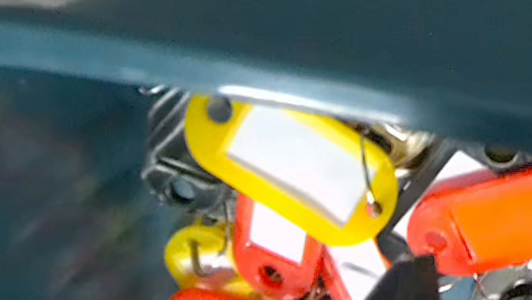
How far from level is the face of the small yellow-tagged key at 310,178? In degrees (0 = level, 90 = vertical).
8°
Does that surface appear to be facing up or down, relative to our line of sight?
down
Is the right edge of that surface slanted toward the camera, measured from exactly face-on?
yes
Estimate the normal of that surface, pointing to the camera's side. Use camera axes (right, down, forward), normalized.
x=-0.39, y=0.54, z=-0.75
